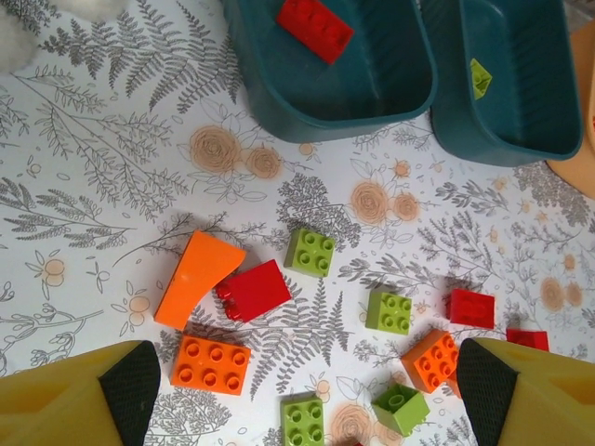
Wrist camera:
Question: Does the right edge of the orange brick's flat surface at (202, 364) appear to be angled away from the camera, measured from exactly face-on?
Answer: Yep

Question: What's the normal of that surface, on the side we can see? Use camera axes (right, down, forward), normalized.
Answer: (0.38, -0.18, -0.91)

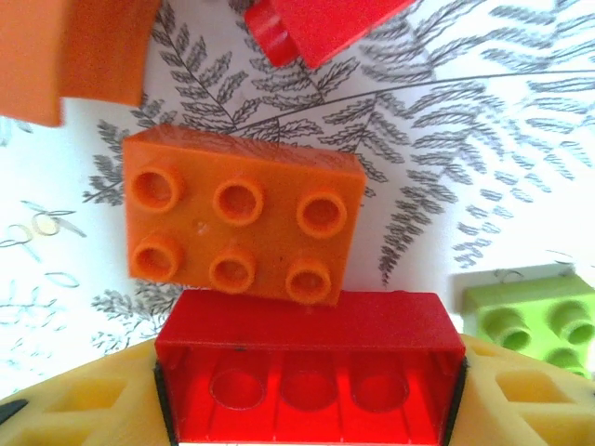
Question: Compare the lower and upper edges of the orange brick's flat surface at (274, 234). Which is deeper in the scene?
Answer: Lower

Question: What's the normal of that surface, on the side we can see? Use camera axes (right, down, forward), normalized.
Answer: (-0.03, 0.39, -0.92)

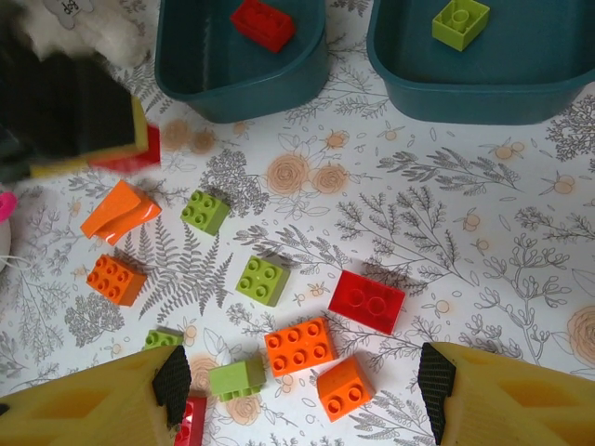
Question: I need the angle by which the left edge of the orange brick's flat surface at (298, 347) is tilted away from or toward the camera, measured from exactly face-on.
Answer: Away by 17°

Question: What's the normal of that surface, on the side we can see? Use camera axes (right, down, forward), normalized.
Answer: (-0.30, -0.28, -0.91)

